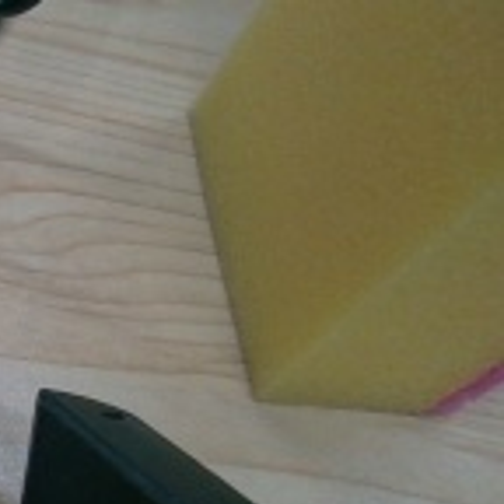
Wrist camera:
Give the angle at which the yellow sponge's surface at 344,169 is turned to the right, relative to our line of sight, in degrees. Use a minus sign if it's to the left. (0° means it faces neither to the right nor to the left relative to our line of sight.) -57
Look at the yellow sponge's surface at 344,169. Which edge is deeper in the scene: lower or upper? Upper.
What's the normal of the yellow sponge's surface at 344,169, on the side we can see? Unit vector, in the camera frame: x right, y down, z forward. [-0.86, -0.14, -0.49]
